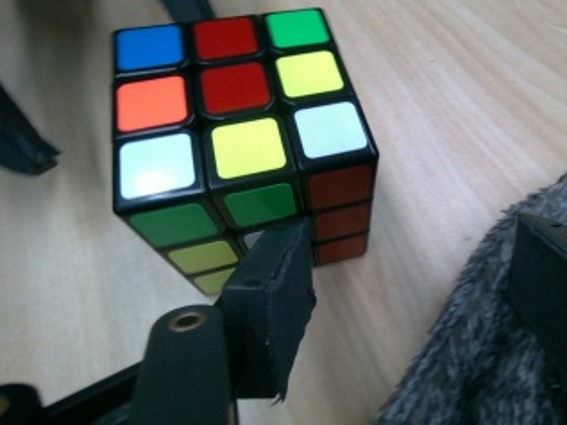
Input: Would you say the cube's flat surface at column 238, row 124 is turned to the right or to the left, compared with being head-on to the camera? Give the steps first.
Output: Normal (right, down, forward): (-0.11, -0.42, -0.90)
Result: Left
